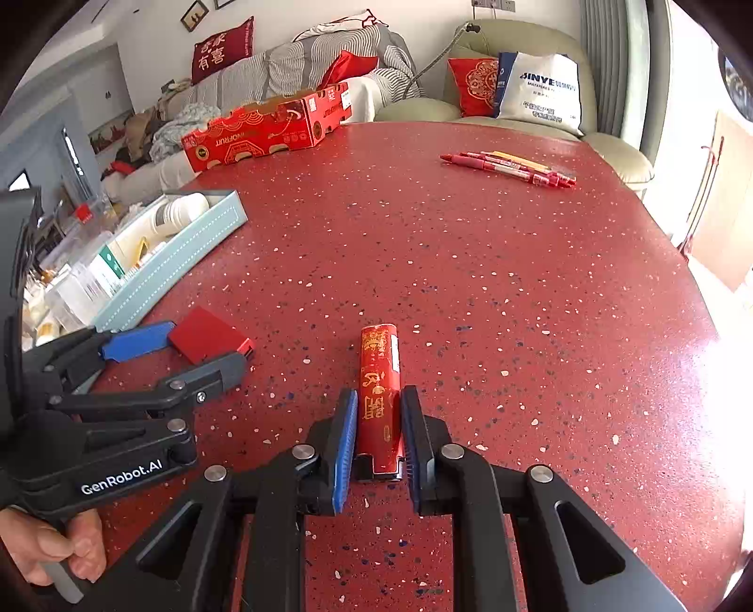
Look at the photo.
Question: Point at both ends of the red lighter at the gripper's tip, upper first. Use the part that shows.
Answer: (379, 324) and (378, 480)

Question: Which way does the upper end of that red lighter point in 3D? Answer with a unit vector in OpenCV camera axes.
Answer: (0.01, -0.72, 0.70)

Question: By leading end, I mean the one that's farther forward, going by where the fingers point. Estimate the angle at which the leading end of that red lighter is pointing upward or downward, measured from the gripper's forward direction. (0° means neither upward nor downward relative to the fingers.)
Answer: 34 degrees up

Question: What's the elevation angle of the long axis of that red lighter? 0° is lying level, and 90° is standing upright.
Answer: 2 degrees

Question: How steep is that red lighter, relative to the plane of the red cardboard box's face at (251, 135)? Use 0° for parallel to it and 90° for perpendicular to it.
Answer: 79 degrees

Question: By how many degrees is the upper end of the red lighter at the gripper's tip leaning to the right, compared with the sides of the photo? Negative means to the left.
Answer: 0

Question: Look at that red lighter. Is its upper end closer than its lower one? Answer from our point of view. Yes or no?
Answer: No

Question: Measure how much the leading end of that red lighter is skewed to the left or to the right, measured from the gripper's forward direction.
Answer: 0 degrees

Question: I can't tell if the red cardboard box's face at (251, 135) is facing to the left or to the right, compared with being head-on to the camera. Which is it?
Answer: Left

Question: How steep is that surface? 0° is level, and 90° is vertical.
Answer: 88 degrees

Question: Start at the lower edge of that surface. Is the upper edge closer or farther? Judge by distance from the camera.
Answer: Closer

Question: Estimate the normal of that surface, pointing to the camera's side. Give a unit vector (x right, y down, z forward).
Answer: (-0.18, 0.77, -0.61)

